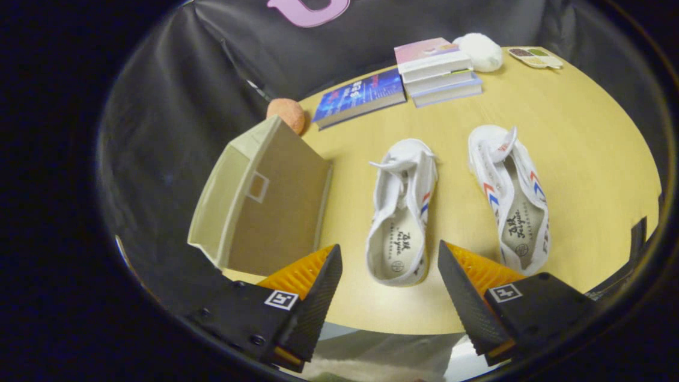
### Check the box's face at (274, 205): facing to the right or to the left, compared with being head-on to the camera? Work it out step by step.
Normal (right, down, forward): [0.83, -0.11, -0.54]
Result: To the right

